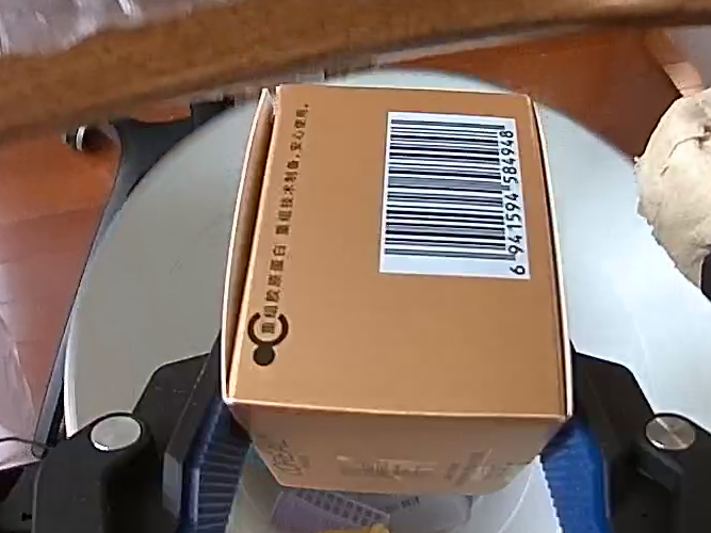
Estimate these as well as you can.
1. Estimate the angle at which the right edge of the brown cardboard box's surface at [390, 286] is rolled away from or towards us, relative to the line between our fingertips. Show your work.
Normal (right, down, forward): x=-0.03, y=-0.48, z=-0.88
Line between the fingertips: x=1.00, y=0.01, z=-0.03
Result: 0°
